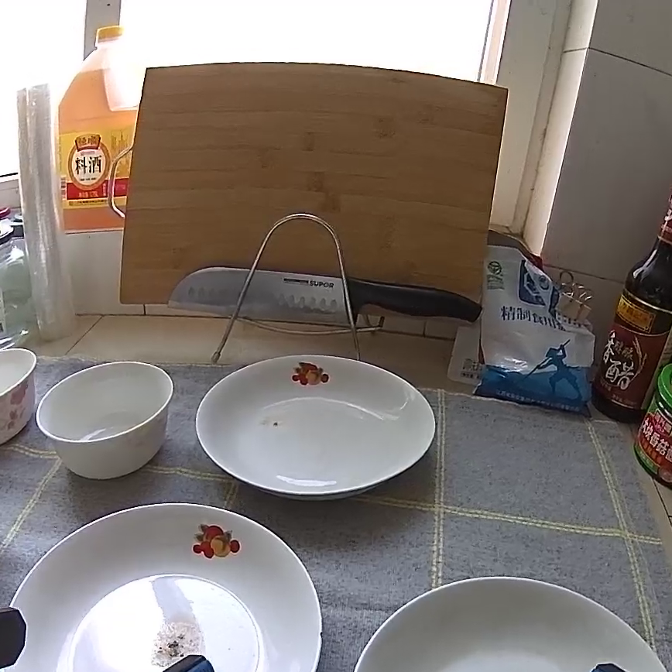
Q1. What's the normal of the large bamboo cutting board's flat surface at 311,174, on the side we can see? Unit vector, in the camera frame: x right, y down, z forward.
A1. x=-0.04, y=0.13, z=-0.99

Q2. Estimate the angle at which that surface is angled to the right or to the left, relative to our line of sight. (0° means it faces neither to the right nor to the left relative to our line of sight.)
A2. Left by 5°.

